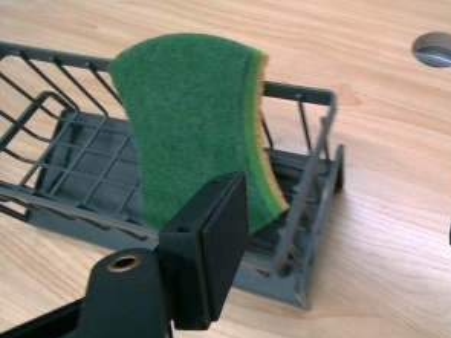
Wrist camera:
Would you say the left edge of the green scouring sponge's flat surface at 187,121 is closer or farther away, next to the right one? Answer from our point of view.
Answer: Farther away
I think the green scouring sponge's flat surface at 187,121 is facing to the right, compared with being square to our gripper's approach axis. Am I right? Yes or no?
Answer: No
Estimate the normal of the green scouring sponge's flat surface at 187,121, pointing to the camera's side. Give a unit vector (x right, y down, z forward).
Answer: x=-0.47, y=0.16, z=-0.87
